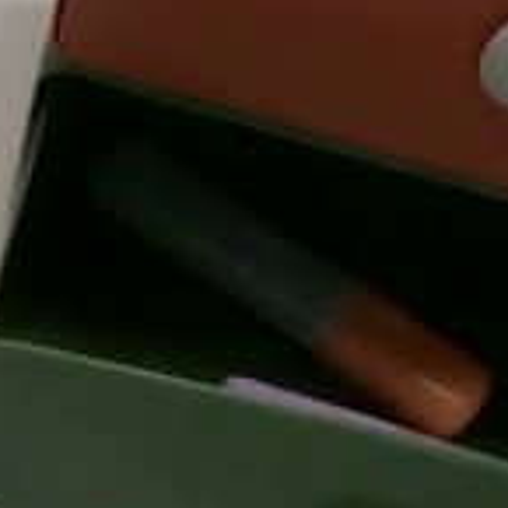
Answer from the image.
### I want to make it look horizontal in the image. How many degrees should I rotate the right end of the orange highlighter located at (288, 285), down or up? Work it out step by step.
Ends: right (476, 413); left (98, 157)
Result: turn it 34 deg up

